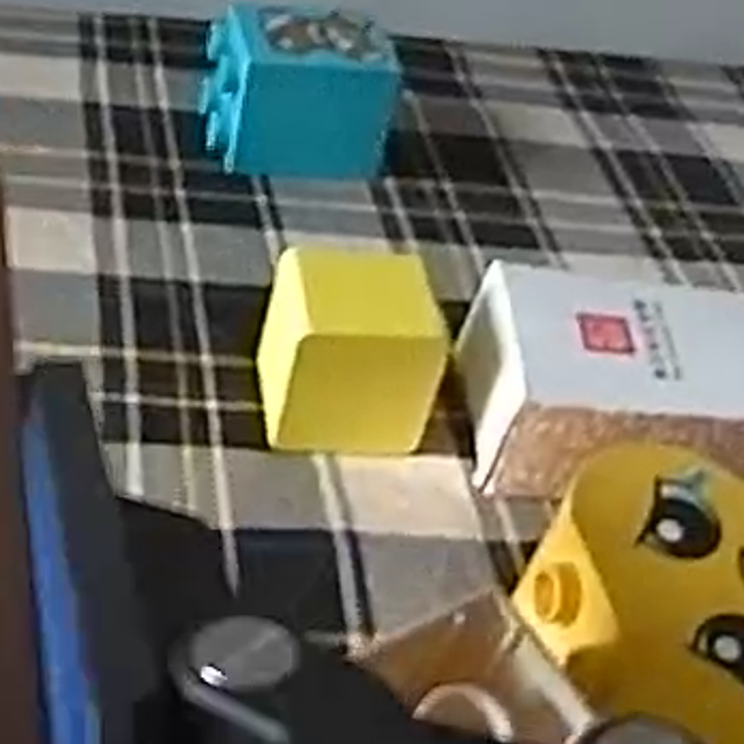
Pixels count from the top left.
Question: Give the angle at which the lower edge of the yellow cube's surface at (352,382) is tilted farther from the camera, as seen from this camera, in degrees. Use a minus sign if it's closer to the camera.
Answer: 38

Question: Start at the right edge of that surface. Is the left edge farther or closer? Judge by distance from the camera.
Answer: Closer.

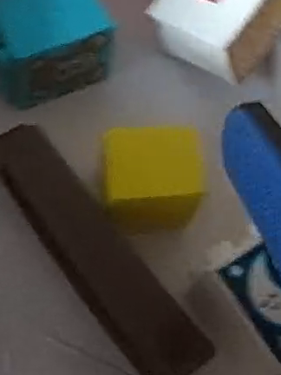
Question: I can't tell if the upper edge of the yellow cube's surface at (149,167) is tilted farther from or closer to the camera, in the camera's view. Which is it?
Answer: Farther from the camera.

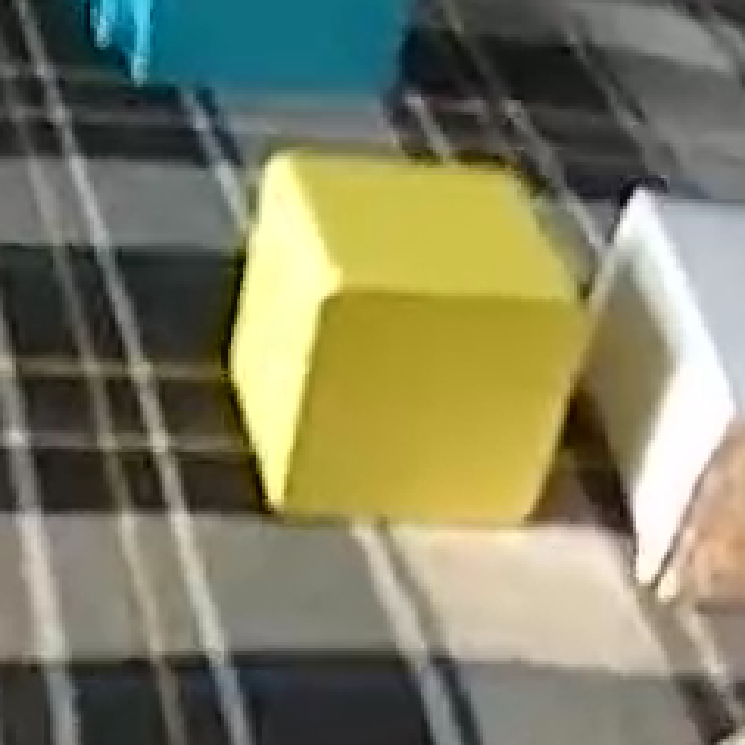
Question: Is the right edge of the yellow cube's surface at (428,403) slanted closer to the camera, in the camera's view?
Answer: No.

